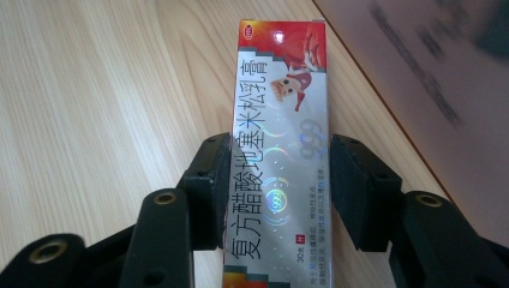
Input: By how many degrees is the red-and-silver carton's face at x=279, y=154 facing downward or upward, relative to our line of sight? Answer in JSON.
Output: {"direction": "up", "degrees": 11}
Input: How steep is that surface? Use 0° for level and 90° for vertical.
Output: 1°
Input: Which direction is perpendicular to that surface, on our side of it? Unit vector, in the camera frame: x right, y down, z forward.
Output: (-0.01, -0.24, -0.97)
